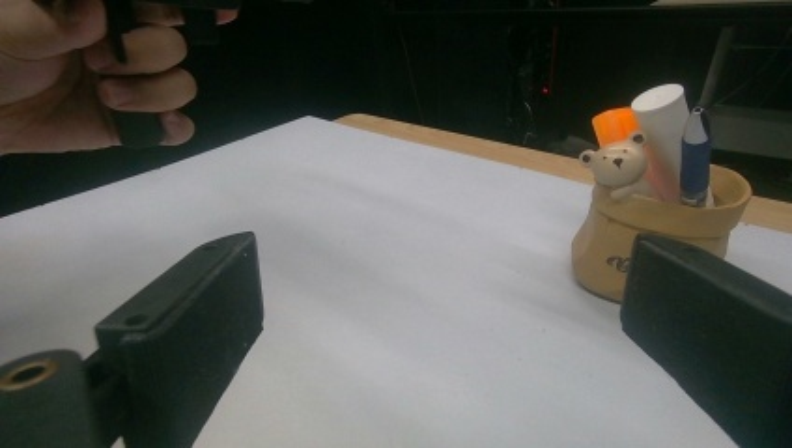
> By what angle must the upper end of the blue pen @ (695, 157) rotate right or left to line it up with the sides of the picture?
Turn it left by 1°
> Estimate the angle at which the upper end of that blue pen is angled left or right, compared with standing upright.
Left by 10°
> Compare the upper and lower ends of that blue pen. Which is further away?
Lower
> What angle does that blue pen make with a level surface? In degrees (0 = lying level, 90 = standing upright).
62°
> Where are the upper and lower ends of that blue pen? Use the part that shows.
(696, 107) and (694, 206)
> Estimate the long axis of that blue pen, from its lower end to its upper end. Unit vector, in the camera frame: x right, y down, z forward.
[-0.47, -0.59, -0.65]
